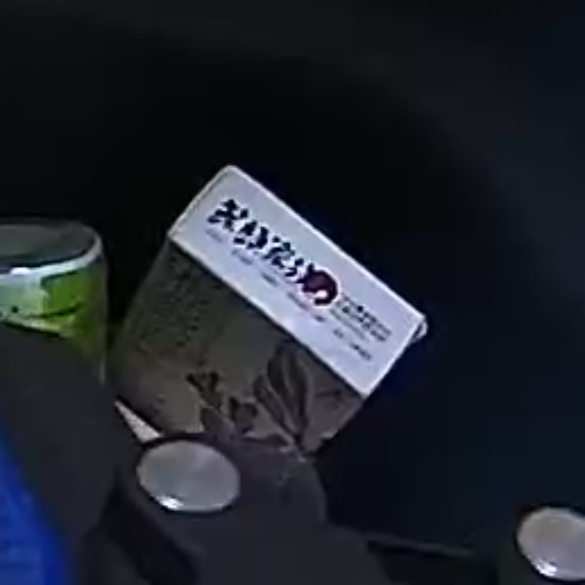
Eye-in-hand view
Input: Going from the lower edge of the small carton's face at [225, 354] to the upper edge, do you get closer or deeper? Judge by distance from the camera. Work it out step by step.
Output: Normal (right, down, forward): (-0.52, 0.64, -0.57)
Result: closer
